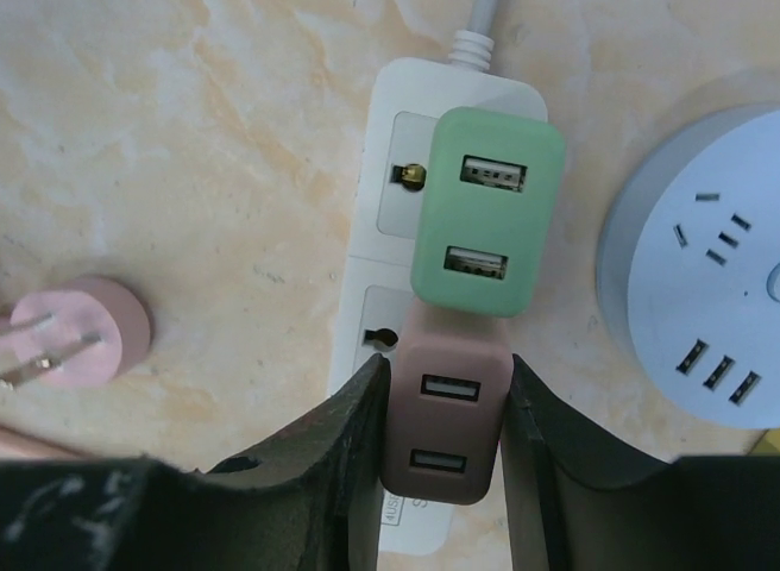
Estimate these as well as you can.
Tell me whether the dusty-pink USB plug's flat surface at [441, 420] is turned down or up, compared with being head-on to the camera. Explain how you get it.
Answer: Normal (right, down, forward): [-0.16, 0.24, -0.96]
Result: Down
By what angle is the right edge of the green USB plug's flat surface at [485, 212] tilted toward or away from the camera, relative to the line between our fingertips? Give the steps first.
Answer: Normal (right, down, forward): [-0.17, 0.27, -0.95]
Line between the fingertips: [0.99, 0.01, -0.13]
Result: Toward the camera by 3°
